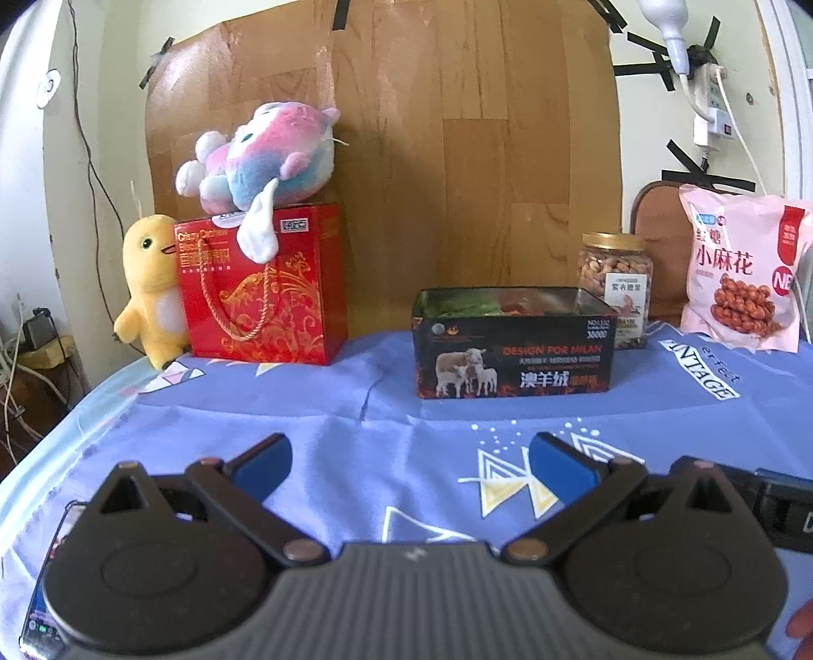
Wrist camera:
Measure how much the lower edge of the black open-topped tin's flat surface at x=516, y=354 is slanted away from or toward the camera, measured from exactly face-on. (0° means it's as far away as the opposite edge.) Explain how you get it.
Normal (right, down, forward): [-0.10, 0.31, -0.95]
Result: Away by 22 degrees.
